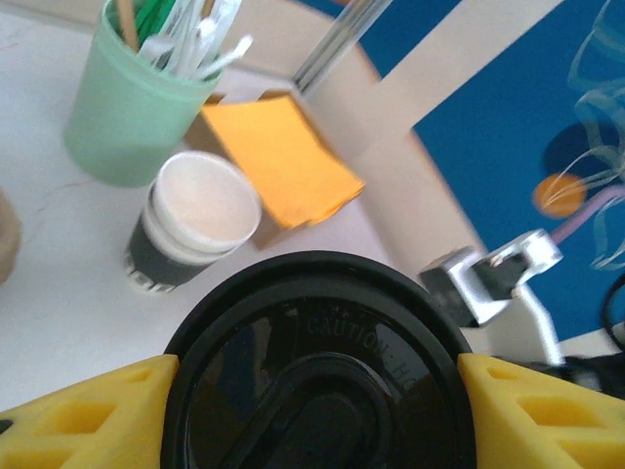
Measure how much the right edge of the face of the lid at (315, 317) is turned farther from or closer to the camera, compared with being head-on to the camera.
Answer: 0 degrees
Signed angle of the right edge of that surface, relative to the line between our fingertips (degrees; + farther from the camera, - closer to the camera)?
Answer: 1
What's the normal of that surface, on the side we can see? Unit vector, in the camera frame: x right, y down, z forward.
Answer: x=-0.01, y=-0.32, z=-0.95
